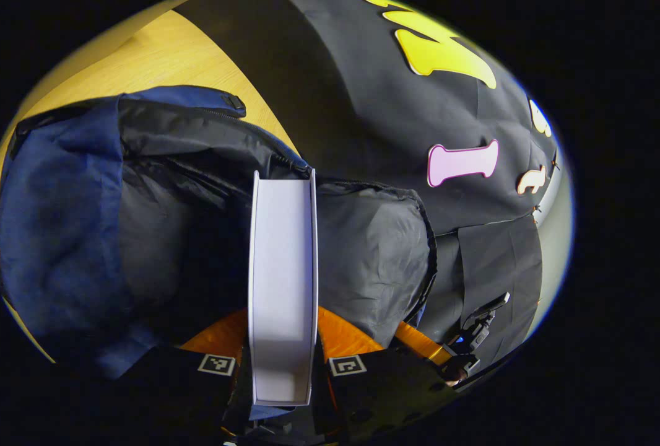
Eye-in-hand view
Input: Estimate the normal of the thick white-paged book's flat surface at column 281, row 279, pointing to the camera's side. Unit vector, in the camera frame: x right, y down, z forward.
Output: x=0.19, y=-0.28, z=-0.94
